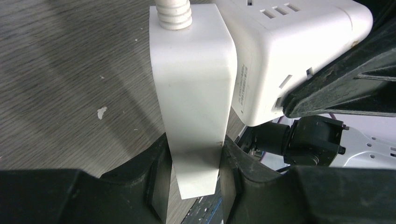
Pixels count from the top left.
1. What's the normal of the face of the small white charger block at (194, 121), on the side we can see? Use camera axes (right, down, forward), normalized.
[0.08, 0.76, -0.64]
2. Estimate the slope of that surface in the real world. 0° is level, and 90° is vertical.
57 degrees
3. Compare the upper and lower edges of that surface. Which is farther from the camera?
lower
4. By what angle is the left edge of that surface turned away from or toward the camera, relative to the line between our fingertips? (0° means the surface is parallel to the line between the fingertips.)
toward by 5 degrees
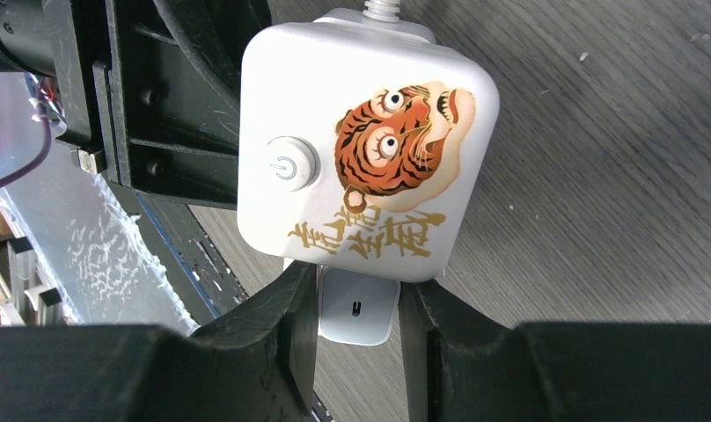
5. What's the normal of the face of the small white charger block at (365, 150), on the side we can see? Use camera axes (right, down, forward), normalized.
[-0.14, 0.39, -0.91]
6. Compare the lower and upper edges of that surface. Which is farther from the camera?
lower
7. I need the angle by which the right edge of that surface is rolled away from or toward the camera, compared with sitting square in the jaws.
toward by 7 degrees
